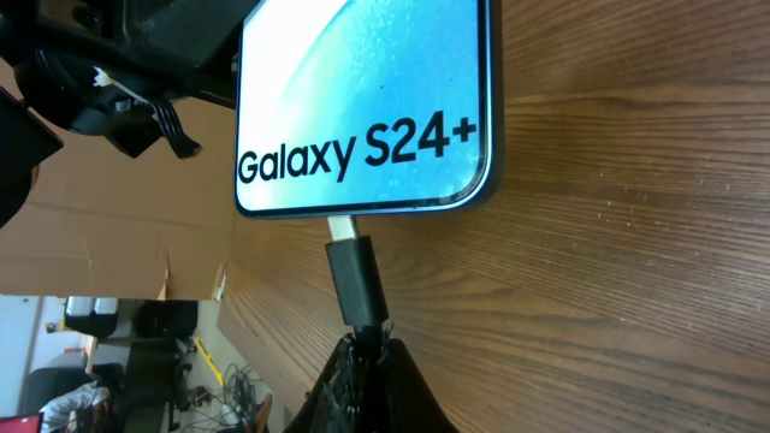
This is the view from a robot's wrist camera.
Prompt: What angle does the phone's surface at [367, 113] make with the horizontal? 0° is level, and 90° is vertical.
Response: 15 degrees

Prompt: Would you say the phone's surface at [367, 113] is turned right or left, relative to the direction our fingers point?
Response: left

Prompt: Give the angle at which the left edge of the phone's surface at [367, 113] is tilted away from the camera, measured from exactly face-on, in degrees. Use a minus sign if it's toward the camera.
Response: 38

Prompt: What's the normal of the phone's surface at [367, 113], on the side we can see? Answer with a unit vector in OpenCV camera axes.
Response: (-0.56, -0.05, -0.82)

